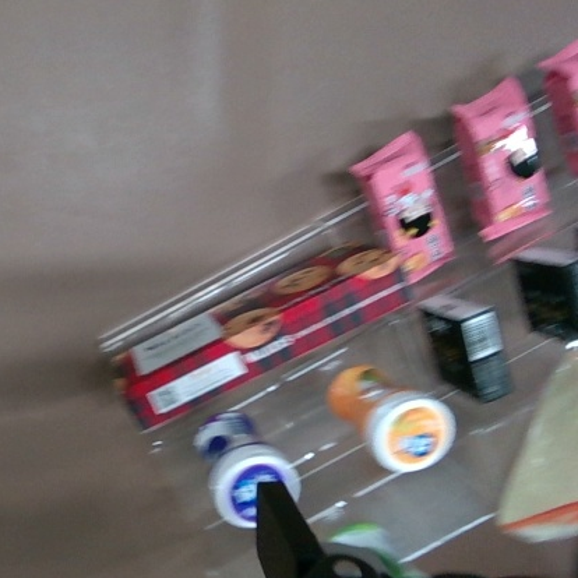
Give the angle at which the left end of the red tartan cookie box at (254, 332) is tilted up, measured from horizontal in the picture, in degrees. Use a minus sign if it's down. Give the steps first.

Ends: left (121, 396); right (399, 263)
Result: -26

